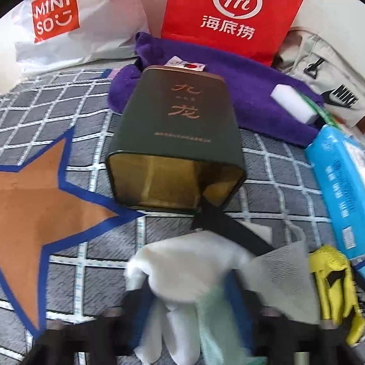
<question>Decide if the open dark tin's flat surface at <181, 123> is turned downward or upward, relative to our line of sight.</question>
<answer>Up.</answer>
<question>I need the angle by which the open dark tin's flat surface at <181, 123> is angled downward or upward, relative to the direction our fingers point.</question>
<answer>Up by 38 degrees.</answer>
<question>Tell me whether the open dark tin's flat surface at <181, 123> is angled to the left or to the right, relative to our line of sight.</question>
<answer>Right.</answer>
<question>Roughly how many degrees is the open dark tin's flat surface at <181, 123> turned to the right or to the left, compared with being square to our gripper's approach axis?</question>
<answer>Right by 14 degrees.</answer>
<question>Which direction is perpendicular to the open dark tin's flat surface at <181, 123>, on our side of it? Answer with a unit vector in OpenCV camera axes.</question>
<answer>[0.16, -0.55, -0.82]</answer>
